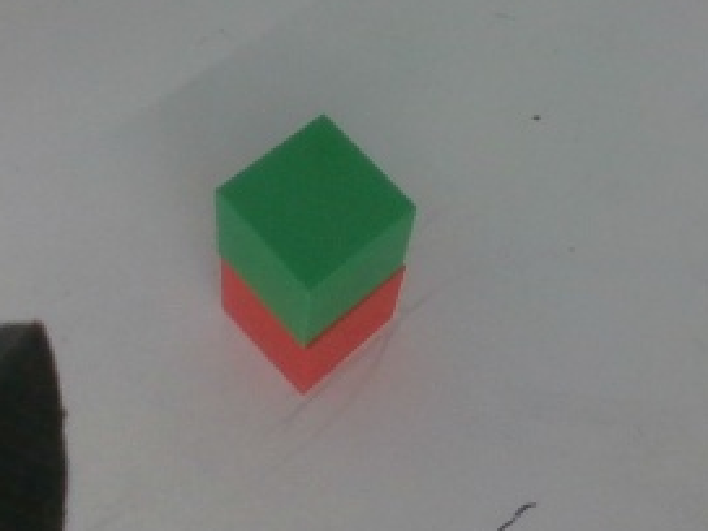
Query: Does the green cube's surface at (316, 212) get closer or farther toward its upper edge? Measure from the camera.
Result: farther
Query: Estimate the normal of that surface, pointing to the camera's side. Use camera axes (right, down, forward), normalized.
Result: (0.07, -0.34, -0.94)
